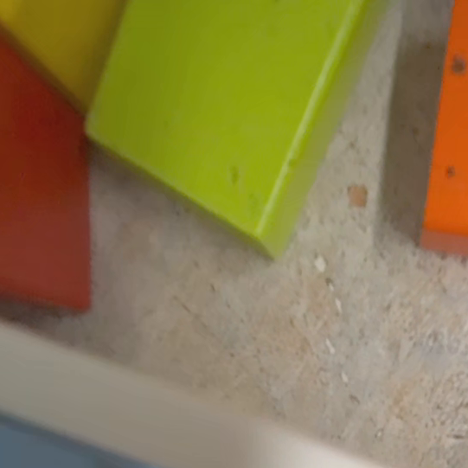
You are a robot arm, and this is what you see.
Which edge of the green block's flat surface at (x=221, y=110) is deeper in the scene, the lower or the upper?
Upper
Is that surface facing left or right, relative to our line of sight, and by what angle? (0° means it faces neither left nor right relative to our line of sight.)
Left by 15 degrees
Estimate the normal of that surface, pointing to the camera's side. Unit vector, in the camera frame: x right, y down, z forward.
(-0.24, -0.29, -0.93)
